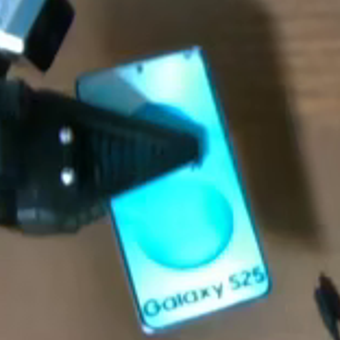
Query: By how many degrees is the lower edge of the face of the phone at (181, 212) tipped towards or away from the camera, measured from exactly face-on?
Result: 6 degrees towards.
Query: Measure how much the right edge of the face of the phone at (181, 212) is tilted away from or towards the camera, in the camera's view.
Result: 9 degrees towards.
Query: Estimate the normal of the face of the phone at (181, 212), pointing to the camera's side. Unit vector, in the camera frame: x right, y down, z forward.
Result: (-0.16, -0.16, -0.97)
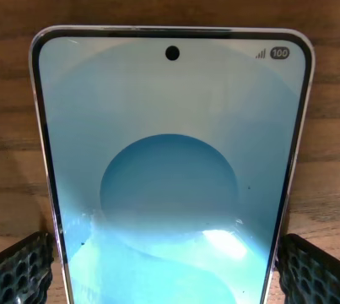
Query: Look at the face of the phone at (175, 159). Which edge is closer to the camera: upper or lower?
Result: Upper.
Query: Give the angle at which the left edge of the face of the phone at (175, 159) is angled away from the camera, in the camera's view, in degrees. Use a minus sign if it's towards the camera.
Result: -5
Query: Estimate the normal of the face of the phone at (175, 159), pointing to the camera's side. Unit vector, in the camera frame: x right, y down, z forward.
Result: (0.06, 0.34, -0.94)
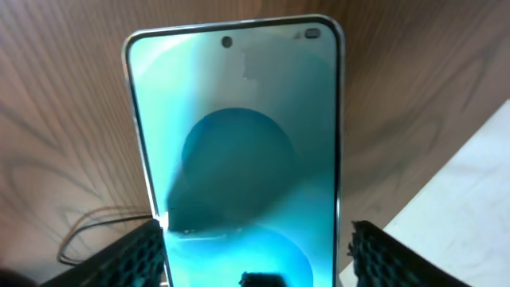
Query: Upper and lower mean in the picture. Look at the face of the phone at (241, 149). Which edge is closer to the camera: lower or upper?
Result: Upper.
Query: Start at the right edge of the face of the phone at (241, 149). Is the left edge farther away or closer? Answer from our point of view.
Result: Farther away.
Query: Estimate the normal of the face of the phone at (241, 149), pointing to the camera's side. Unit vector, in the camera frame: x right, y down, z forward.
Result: (-0.10, 0.28, -0.96)
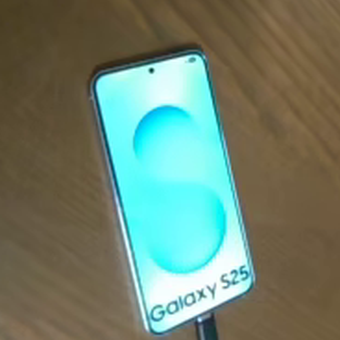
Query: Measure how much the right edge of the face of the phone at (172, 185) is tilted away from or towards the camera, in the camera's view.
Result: 25 degrees away.
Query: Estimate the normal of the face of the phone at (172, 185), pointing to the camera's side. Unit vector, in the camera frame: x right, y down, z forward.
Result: (0.42, 0.09, -0.90)
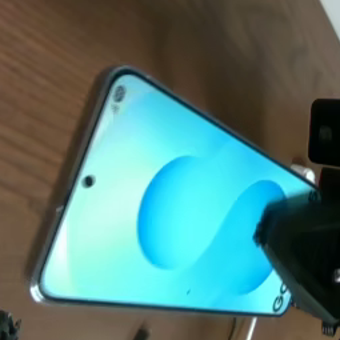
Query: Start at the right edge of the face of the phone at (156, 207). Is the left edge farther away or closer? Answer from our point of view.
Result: Closer.
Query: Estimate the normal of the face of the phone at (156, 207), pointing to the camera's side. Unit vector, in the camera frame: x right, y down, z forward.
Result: (0.67, 0.19, -0.72)
